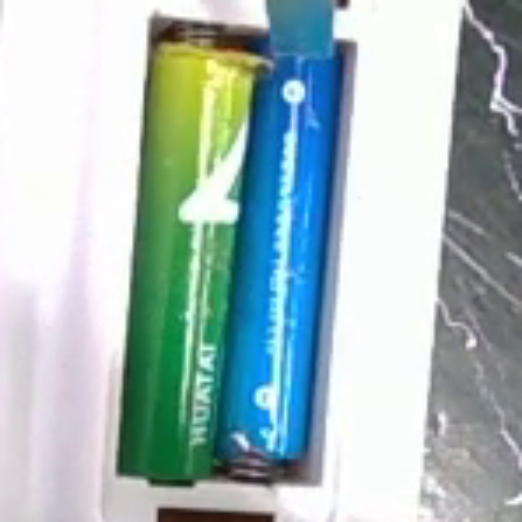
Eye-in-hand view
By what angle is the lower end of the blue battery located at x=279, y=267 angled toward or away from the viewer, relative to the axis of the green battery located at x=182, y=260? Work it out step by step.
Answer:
Ends: lower x=263, y=478; upper x=295, y=51
Axis, upper to lower (right, down, forward): [-0.07, 1.00, 0.03]
Other ends: lower x=160, y=481; upper x=206, y=32
Other axis, upper to lower: [-0.10, 0.99, 0.00]
Result: away from the viewer by 2°
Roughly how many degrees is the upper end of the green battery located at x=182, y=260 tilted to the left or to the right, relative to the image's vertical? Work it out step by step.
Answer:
Ends: upper x=206, y=32; lower x=160, y=481
Result: to the right by 6°
